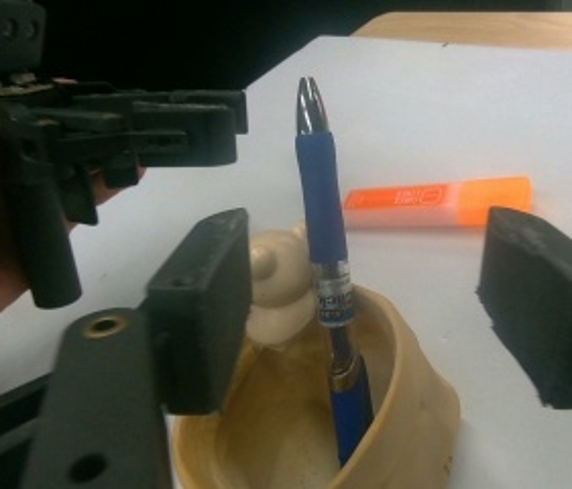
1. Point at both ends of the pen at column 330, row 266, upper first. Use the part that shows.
column 303, row 78 and column 358, row 461
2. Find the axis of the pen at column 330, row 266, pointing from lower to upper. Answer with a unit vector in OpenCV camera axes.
x=-0.16, y=-0.97, z=-0.18
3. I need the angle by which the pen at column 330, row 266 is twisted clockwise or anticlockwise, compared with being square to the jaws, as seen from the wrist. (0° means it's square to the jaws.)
anticlockwise by 8 degrees
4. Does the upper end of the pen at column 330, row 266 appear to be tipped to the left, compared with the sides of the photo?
yes
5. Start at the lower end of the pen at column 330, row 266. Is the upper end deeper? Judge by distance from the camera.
no
